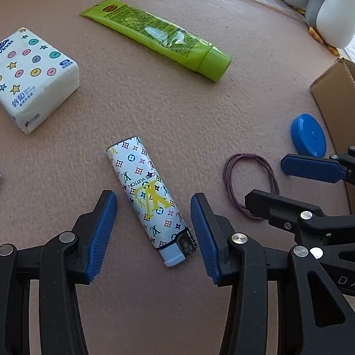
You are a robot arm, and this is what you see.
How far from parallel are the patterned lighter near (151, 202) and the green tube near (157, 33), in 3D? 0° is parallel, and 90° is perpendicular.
24 degrees
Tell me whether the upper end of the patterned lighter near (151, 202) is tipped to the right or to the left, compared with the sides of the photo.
to the left
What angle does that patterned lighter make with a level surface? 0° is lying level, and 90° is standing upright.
1 degree
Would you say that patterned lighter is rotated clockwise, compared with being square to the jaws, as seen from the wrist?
no
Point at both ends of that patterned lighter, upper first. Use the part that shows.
(119, 141) and (184, 260)
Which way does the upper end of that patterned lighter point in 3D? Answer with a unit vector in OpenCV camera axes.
x=-0.49, y=-0.87, z=0.03
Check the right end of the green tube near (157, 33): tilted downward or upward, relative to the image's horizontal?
downward
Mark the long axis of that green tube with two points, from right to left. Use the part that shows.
(225, 71) and (86, 2)
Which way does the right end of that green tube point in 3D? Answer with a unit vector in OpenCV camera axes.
x=0.80, y=0.60, z=-0.01
